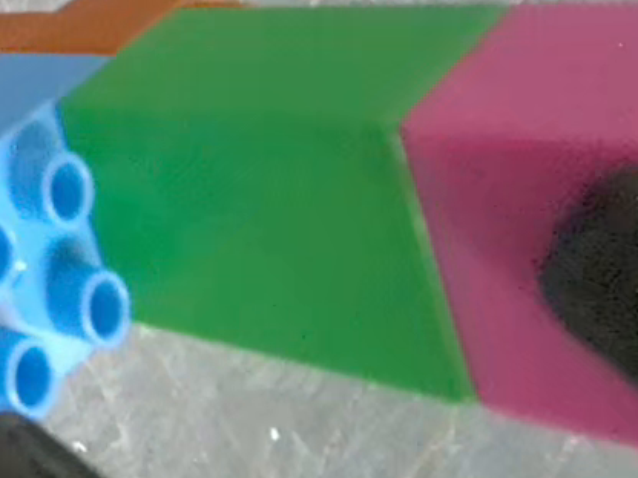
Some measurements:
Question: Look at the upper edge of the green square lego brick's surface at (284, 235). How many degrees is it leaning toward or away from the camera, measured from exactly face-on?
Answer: 31° toward

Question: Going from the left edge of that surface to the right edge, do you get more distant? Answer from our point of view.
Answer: No

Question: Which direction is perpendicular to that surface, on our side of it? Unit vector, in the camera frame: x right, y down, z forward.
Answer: [-0.41, 0.47, -0.78]

